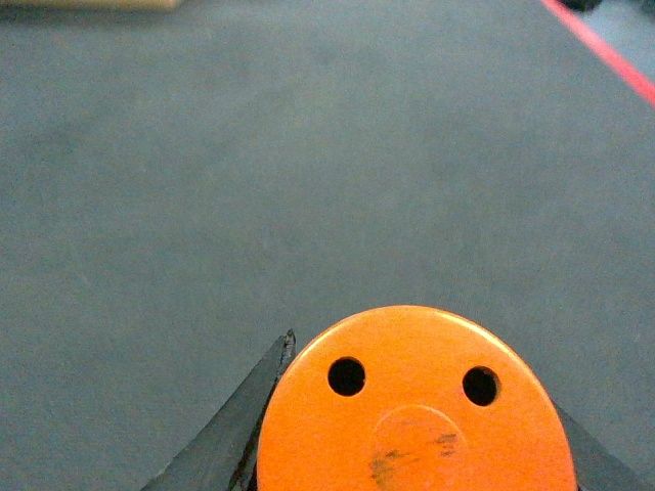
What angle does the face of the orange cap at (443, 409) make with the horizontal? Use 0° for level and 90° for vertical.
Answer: 25°
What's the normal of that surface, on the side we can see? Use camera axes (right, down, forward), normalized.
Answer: x=-0.02, y=-0.34, z=-0.94
